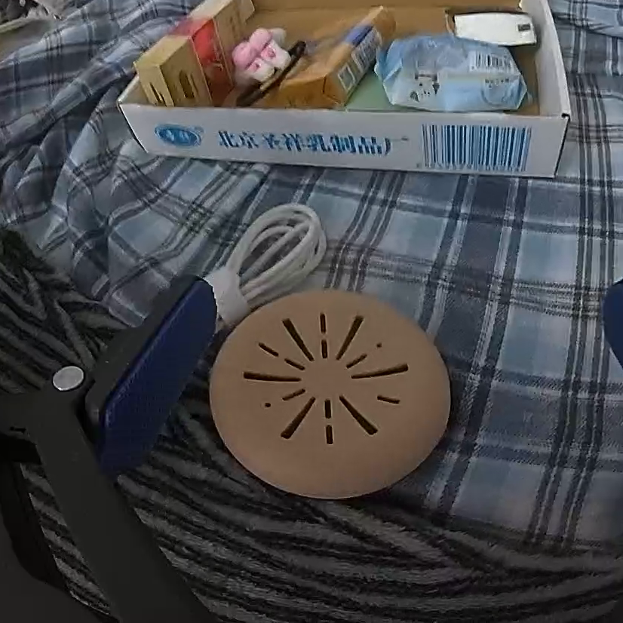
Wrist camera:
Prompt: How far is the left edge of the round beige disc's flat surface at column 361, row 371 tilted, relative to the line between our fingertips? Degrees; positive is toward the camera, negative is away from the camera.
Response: 2

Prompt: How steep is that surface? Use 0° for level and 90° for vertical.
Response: 12 degrees

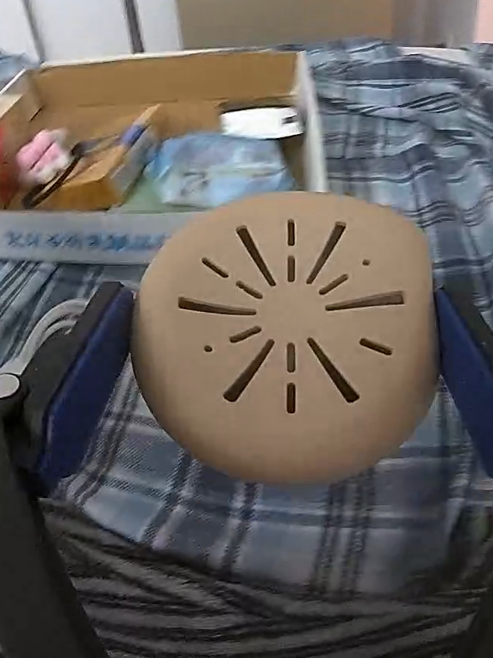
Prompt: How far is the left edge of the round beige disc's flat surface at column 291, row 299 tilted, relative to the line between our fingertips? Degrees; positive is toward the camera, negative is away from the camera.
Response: -6

